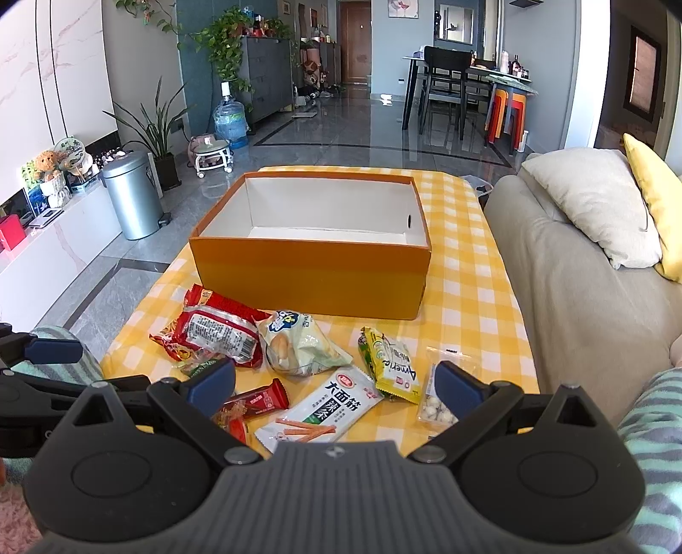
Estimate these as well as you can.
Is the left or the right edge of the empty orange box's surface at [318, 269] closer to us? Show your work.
Normal (right, down, forward): x=-0.09, y=0.63, z=-0.77
Result: the right edge
